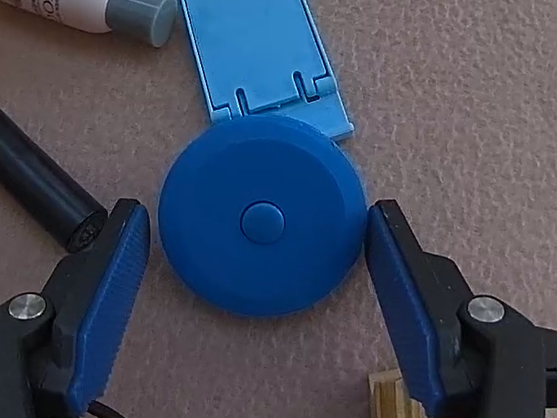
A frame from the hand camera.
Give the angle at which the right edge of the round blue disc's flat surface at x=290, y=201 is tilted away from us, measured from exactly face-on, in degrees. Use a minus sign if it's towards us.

1

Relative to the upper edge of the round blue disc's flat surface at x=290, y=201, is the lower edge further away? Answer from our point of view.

yes

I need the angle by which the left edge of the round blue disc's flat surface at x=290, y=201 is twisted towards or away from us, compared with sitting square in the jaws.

3° away

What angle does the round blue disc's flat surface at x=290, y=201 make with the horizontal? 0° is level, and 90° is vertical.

15°

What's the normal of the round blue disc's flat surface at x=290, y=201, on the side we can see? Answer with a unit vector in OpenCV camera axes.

x=0.00, y=0.16, z=-0.99

